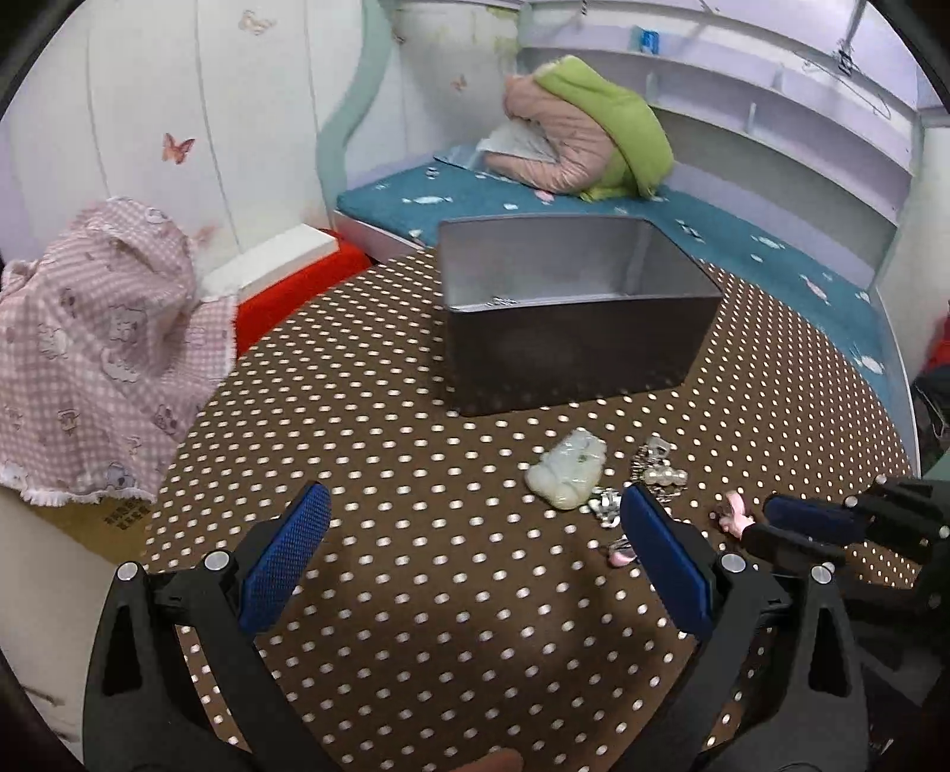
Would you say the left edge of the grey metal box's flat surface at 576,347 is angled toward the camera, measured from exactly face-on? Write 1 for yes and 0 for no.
1
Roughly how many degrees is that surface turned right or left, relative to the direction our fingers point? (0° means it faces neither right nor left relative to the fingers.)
right by 9°
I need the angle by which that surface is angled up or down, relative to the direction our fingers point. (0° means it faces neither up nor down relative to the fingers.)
down by 32°
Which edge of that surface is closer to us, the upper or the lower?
the upper edge
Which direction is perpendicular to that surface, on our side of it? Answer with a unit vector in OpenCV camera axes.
x=0.13, y=0.74, z=-0.66
